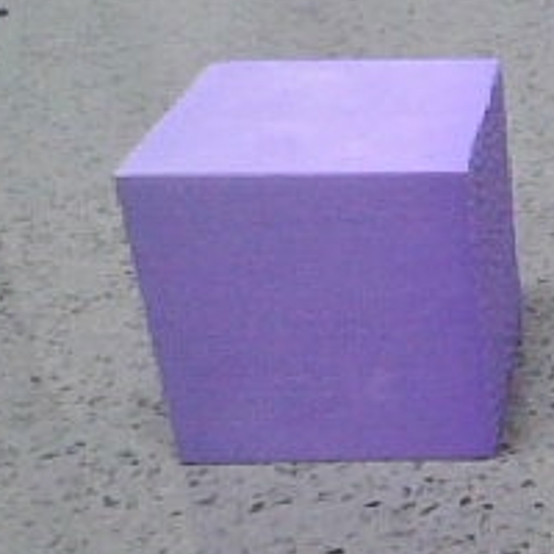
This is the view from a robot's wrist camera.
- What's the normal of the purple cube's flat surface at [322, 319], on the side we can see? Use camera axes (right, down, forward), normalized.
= [-0.23, 0.44, -0.87]
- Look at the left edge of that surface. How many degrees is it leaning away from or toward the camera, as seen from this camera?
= Away by 14°
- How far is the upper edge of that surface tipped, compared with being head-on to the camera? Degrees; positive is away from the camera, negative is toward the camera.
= -29
